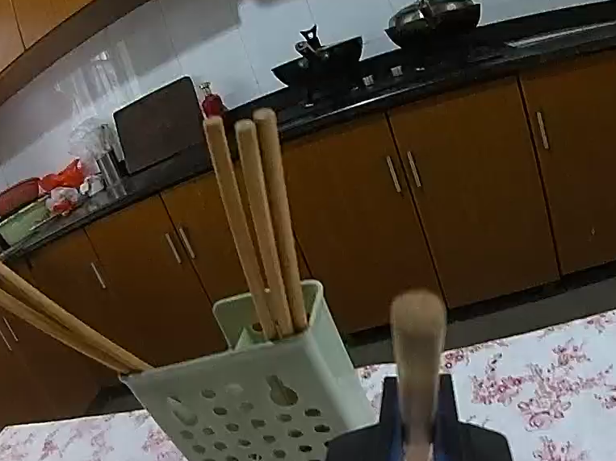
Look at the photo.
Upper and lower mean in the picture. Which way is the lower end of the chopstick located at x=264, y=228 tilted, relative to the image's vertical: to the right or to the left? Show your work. Ends: lower x=287, y=337; upper x=246, y=119
Result: Right
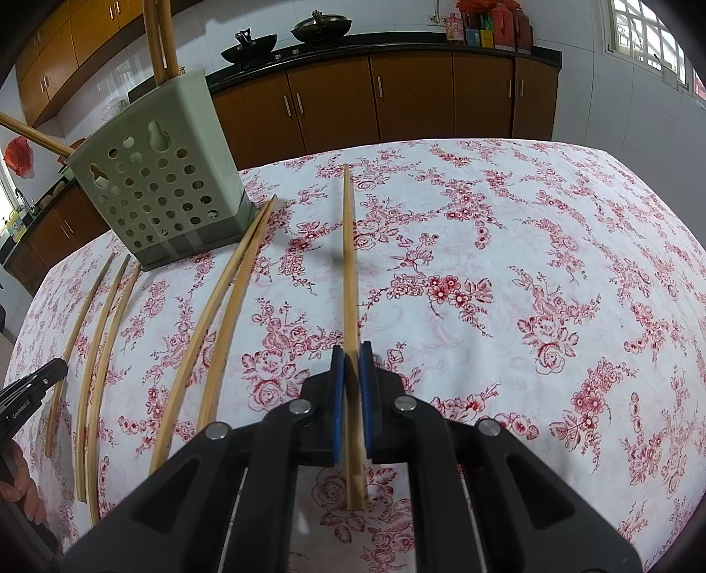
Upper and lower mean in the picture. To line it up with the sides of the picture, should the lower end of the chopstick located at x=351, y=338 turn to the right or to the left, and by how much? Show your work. Ends: lower x=356, y=510; upper x=347, y=164
Result: Turn it 1° left
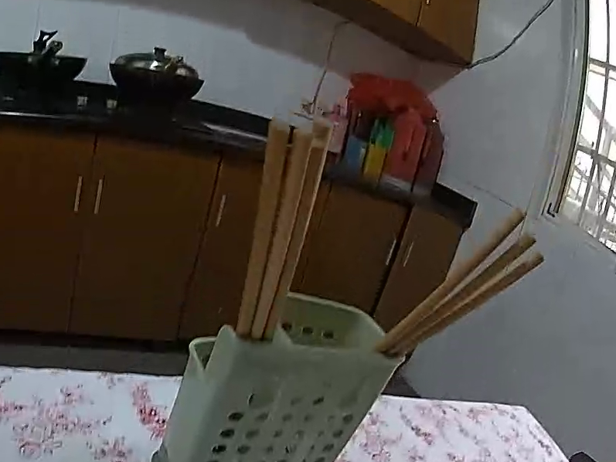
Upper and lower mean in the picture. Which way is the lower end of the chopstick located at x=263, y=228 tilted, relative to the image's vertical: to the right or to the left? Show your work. Ends: lower x=241, y=336; upper x=279, y=121
Result: Left
